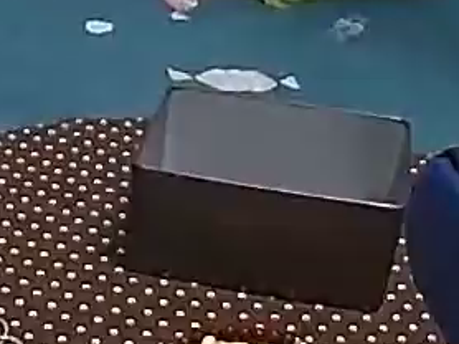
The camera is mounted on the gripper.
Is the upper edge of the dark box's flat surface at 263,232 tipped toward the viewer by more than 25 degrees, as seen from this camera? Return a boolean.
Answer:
True
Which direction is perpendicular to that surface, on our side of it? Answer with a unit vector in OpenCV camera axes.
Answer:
[-0.17, 0.51, -0.84]
